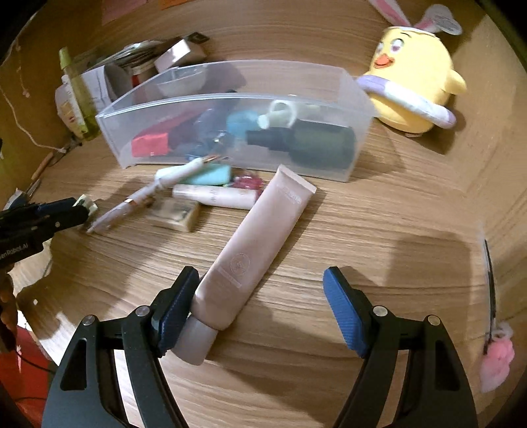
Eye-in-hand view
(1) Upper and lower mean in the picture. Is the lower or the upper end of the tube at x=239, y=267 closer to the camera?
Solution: the lower end
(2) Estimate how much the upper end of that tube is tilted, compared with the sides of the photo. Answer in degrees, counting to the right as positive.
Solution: 33
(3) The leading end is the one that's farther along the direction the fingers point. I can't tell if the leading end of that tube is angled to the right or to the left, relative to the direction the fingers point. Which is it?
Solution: to the right
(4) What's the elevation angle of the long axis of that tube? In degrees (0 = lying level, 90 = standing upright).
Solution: 2 deg
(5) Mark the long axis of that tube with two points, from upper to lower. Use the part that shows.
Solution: x=298, y=175 and x=179, y=358
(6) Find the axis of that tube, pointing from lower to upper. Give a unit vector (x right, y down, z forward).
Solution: x=0.48, y=-0.72, z=0.50
